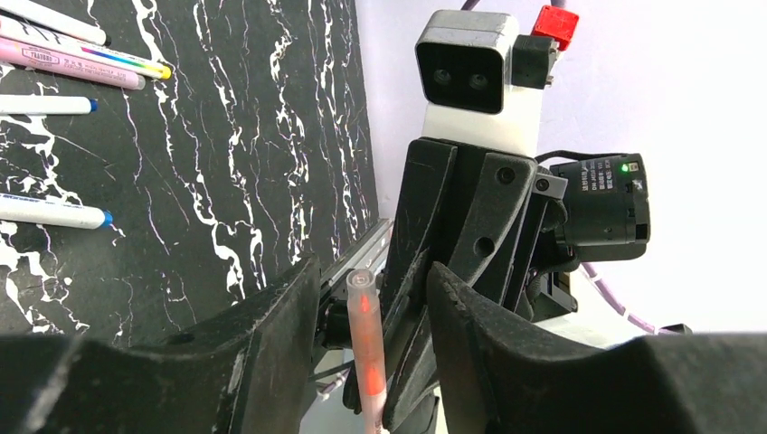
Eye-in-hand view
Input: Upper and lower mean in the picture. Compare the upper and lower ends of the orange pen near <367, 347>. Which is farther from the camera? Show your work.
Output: Ends: lower <378, 433>; upper <358, 269>
Axis, upper to lower (right, down, forward): [0.05, 0.83, 0.55]
Result: lower
